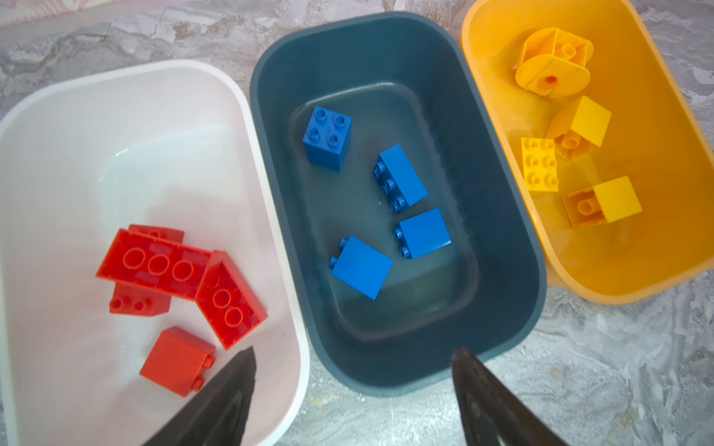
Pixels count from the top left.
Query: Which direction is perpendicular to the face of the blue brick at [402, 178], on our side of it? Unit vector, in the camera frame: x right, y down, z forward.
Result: [0.09, -0.15, -0.98]
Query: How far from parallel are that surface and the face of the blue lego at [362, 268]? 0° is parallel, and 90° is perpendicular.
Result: 1°
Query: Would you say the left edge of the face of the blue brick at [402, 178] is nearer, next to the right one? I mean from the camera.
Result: Yes
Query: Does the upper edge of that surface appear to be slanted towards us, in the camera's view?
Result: No
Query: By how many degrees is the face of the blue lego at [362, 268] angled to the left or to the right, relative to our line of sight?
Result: 6° right
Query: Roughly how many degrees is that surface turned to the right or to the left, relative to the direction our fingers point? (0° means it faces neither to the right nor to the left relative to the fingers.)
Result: 4° right
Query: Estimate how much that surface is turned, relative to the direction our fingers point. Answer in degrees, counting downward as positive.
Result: -37
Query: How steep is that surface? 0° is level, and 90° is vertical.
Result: 1°
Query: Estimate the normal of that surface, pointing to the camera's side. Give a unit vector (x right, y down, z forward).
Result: [0.08, -0.16, -0.98]
